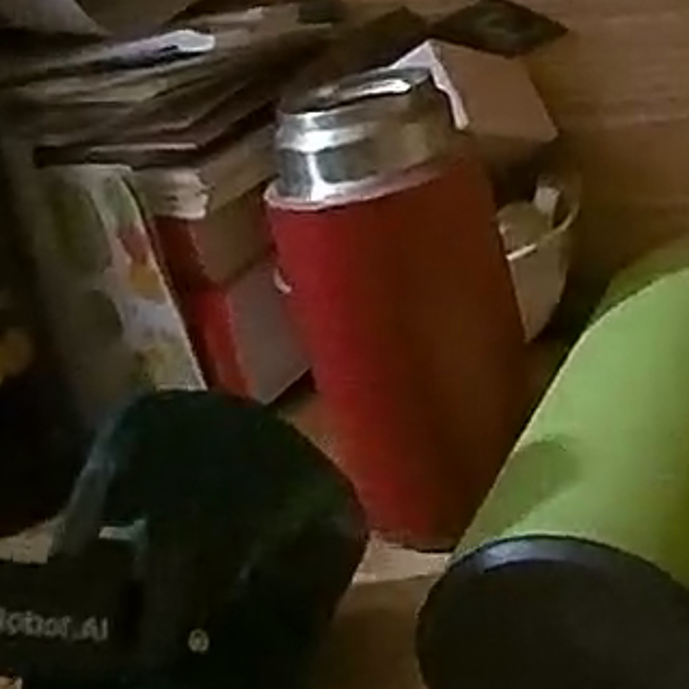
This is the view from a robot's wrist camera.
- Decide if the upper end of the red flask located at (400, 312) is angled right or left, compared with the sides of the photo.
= Left
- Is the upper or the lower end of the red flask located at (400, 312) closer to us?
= Upper
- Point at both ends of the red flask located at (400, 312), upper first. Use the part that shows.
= (357, 77) and (450, 545)
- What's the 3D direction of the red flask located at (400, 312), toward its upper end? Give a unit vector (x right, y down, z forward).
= [-0.21, -0.93, -0.30]
